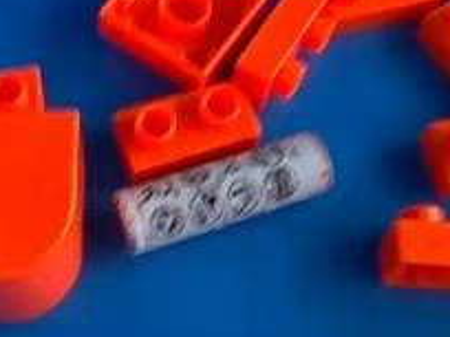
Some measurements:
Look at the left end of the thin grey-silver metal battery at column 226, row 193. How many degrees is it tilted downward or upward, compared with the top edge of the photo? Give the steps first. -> Ends: left column 123, row 228; right column 330, row 158
Result: down by 19 degrees
